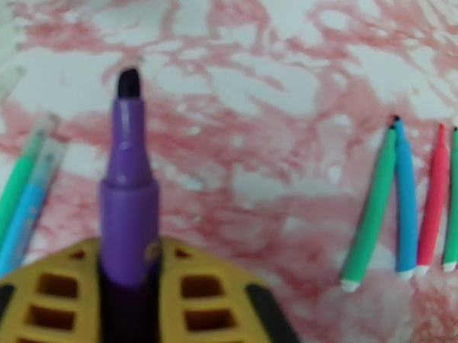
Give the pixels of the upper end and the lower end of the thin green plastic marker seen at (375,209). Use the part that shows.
(392,125) and (345,290)
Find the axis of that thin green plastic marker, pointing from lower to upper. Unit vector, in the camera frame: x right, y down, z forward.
x=0.41, y=-0.86, z=0.30
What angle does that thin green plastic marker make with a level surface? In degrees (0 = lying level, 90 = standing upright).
0°
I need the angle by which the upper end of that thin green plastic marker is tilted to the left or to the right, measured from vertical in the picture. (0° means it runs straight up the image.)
16° right
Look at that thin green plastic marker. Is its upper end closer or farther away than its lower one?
Farther away
